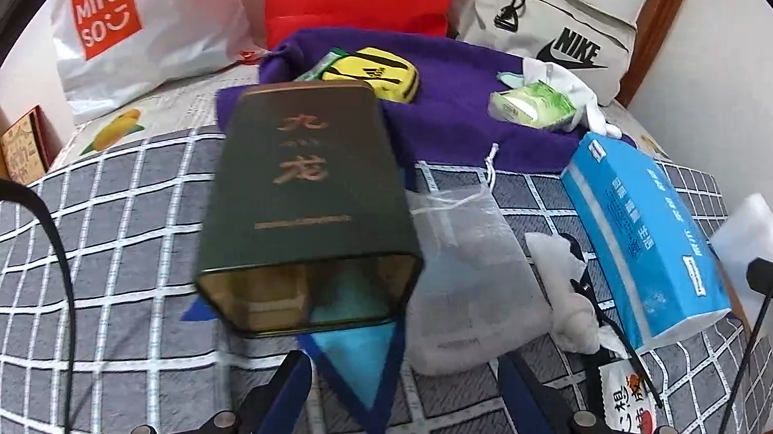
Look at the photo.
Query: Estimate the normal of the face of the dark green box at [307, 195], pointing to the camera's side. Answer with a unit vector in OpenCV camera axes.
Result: [0.12, -0.63, -0.76]
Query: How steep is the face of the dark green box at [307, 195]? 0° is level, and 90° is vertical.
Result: 2°
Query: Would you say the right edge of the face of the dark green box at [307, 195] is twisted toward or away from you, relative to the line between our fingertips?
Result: Away
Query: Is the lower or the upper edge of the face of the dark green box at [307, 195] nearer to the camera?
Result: Lower
